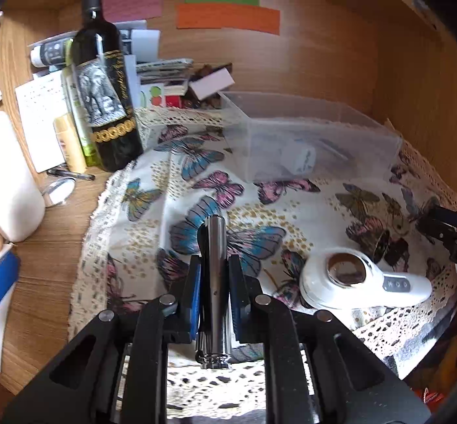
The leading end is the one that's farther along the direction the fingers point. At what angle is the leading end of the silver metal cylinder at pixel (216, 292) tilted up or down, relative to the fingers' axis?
33 deg up
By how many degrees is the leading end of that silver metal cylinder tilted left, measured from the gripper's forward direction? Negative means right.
-1
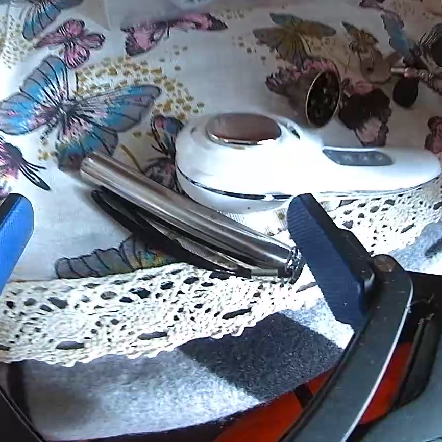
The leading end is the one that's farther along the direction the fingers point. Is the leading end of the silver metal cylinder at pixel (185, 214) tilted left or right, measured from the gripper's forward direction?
Left
